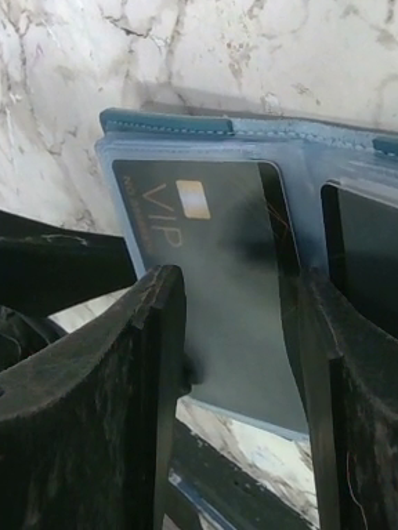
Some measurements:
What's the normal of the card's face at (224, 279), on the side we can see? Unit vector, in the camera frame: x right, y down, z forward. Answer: [-0.64, 0.51, -0.57]
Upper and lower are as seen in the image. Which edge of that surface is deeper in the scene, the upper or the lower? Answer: lower
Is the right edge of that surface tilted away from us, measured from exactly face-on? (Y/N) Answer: N
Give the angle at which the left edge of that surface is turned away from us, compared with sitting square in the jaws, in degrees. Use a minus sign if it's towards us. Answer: 35
